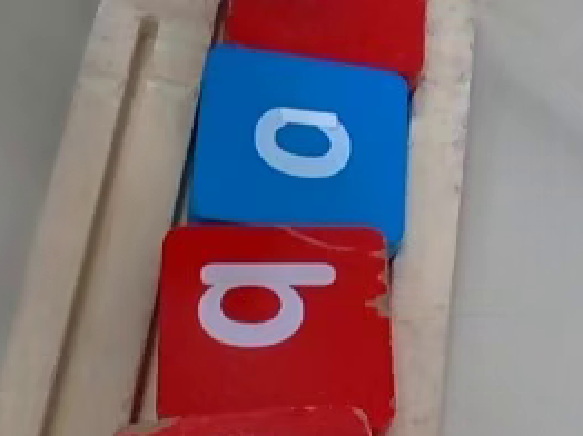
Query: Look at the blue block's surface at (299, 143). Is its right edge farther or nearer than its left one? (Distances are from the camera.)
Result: Farther
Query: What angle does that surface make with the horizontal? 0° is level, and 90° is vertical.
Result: 1°
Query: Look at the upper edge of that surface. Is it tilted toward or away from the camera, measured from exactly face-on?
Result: Away from the camera
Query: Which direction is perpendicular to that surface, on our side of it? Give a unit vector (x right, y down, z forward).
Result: (0.18, -0.61, -0.77)
